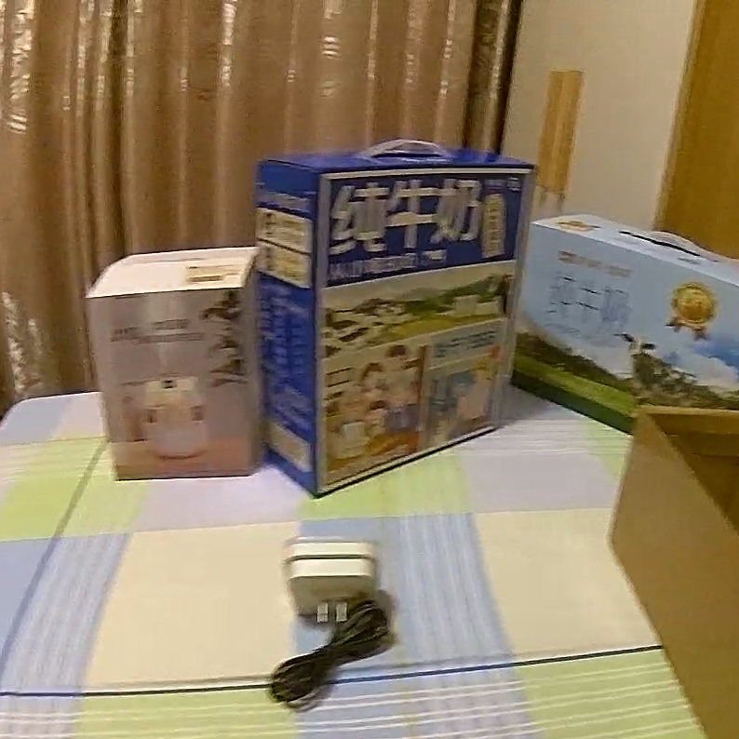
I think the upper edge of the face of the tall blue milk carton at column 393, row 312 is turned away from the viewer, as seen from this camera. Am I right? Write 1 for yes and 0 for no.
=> 0
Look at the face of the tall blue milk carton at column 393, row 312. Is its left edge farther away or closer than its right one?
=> Closer
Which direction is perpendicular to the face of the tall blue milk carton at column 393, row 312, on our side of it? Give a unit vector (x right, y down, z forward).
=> x=0.58, y=0.33, z=-0.74
